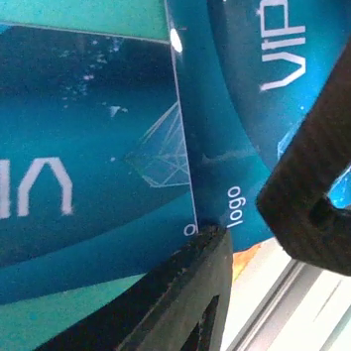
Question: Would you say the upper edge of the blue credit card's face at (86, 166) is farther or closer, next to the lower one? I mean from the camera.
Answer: closer

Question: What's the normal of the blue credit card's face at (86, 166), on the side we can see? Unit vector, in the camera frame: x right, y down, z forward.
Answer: (0.22, 0.43, -0.88)

